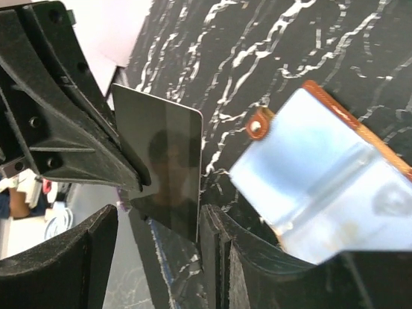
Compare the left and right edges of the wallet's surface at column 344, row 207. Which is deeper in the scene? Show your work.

Normal (right, down, forward): [-0.80, -0.19, -0.57]
Result: The left edge

